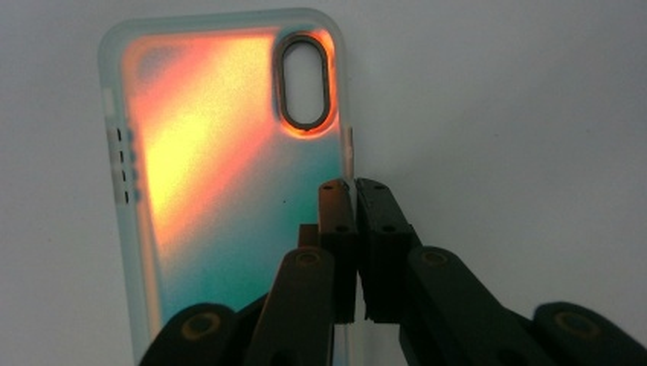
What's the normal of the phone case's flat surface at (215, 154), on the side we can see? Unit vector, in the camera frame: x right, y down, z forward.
[0.02, 0.10, -0.99]
